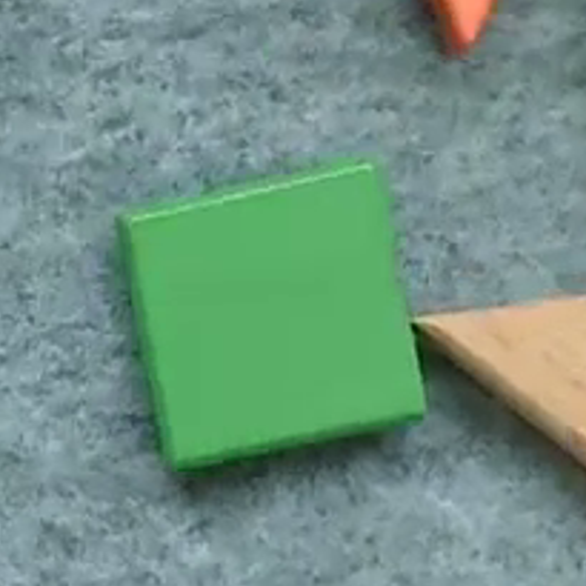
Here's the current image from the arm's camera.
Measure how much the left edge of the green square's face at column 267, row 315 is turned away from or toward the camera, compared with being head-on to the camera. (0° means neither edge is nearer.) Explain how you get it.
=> Normal (right, down, forward): (0.11, -0.07, -0.99)
Result: toward by 5°
